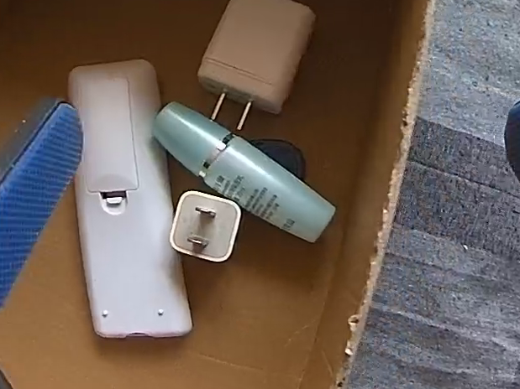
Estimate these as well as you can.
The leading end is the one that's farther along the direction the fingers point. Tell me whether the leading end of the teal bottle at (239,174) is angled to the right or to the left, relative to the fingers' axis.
Left.
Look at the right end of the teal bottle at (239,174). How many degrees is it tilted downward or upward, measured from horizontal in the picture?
Down by 34°.
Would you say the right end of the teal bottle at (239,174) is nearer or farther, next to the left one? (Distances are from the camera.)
Nearer.
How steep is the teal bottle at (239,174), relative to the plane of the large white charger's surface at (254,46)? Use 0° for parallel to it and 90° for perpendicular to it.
2°.
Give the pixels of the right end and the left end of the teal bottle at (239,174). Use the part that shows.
(325,229) and (157,114)
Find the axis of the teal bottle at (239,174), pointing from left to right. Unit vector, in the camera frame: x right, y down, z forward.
(0.82, 0.57, -0.11)
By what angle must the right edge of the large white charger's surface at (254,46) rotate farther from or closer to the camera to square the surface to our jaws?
Turn it closer to the camera by 1°.
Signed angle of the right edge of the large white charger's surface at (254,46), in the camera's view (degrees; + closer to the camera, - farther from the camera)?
3
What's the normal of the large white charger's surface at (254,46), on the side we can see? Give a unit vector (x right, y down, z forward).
(-0.05, -0.06, -1.00)
